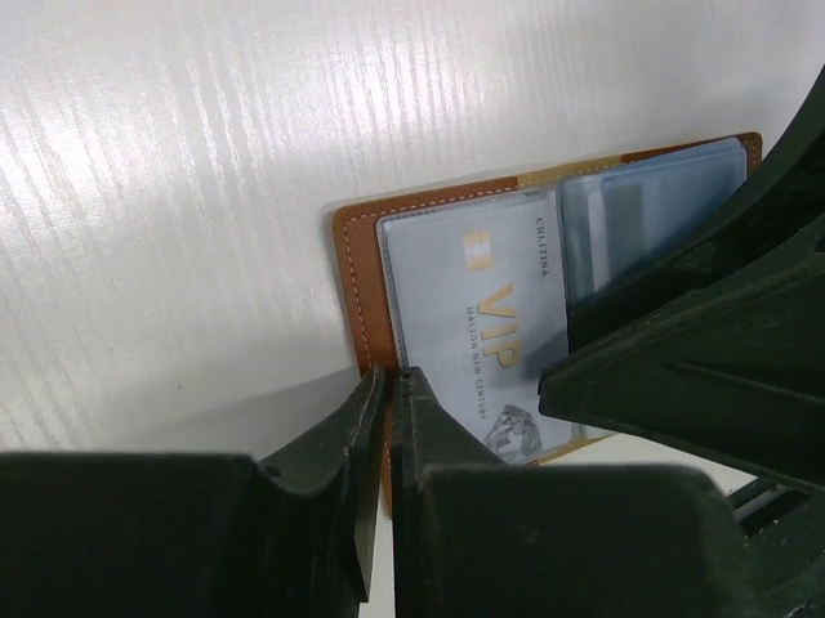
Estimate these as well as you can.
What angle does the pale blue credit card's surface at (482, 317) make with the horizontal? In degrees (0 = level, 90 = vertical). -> 5 degrees
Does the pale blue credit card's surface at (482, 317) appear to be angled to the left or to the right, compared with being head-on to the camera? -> to the right
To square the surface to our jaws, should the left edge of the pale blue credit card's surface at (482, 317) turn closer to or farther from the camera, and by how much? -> turn it farther from the camera by 18 degrees
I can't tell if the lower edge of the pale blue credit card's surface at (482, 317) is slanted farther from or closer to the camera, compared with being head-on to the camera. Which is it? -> farther from the camera
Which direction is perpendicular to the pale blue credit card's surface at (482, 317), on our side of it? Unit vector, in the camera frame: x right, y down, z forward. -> x=0.31, y=0.17, z=-0.94
